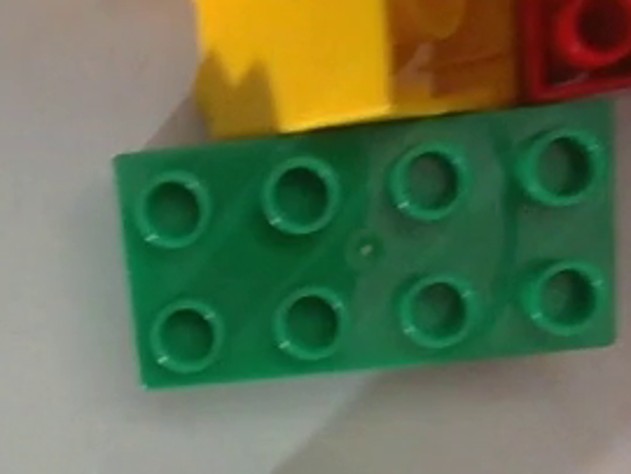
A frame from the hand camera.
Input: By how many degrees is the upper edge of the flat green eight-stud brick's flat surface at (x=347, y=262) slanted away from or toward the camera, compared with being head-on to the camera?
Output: 4 deg toward the camera
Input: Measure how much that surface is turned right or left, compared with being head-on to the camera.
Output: 5 deg right
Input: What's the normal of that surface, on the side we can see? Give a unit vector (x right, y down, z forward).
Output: [0.06, 0.04, -1.00]
